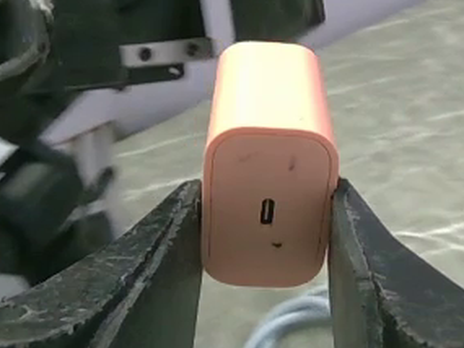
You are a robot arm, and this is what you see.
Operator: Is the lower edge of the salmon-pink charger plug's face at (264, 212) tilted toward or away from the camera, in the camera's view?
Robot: Away from the camera.
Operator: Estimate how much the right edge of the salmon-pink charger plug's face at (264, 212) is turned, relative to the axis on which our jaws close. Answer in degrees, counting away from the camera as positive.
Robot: 3
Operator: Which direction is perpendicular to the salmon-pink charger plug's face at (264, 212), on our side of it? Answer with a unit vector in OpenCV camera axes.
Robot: [-0.04, 0.56, -0.83]
